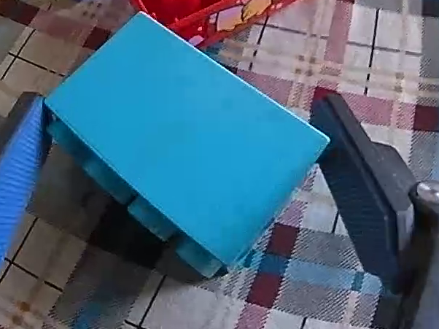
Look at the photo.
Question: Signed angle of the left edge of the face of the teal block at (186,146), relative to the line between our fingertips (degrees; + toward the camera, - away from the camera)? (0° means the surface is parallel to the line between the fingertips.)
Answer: -6

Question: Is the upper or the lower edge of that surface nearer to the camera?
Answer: lower

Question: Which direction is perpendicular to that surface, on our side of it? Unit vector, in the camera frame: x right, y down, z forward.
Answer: x=-0.03, y=-0.29, z=-0.96

